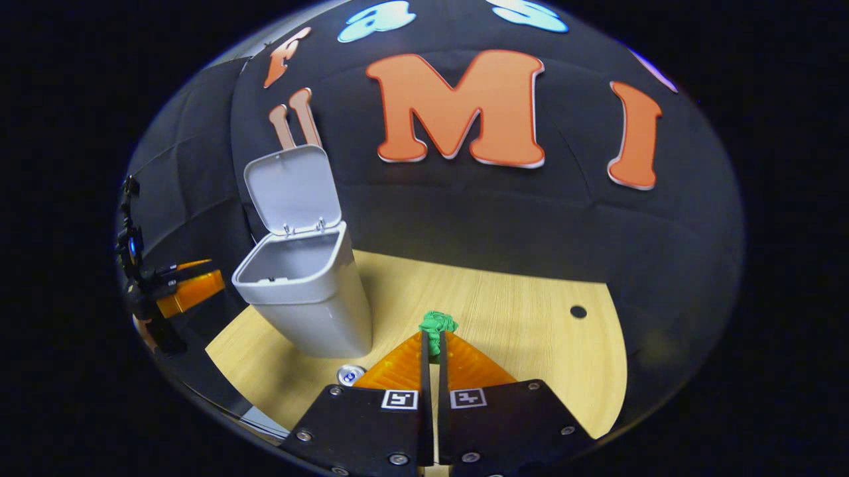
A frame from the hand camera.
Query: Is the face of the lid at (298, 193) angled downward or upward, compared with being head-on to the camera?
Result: Downward
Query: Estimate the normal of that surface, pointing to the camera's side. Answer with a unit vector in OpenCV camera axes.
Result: (0.20, 0.61, -0.77)
